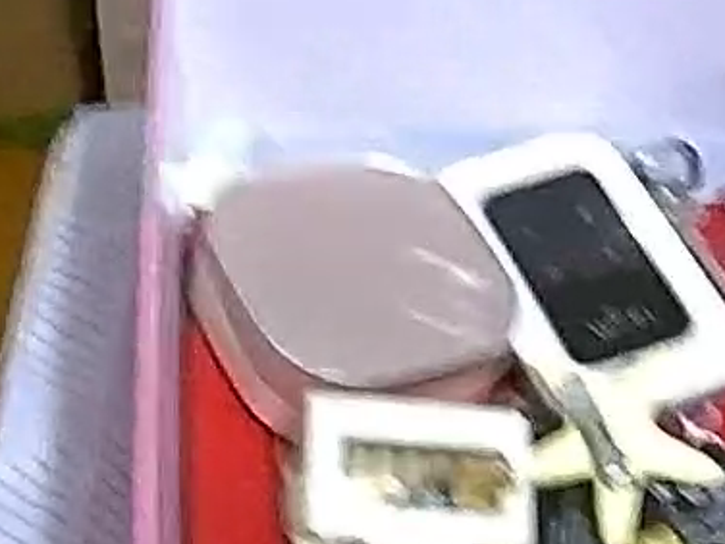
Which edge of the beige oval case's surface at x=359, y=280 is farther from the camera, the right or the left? right
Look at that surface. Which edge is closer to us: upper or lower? lower
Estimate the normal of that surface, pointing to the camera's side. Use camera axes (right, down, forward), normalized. x=0.22, y=-0.69, z=-0.68
